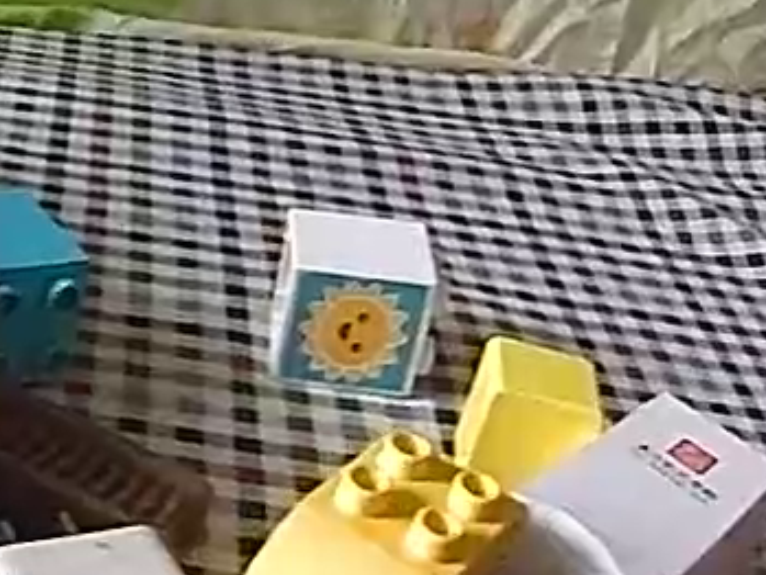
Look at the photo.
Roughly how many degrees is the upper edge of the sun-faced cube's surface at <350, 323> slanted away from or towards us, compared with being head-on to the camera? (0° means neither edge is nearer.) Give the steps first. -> Normal (right, down, forward): (0.09, 0.45, -0.89)
Result: towards by 28°
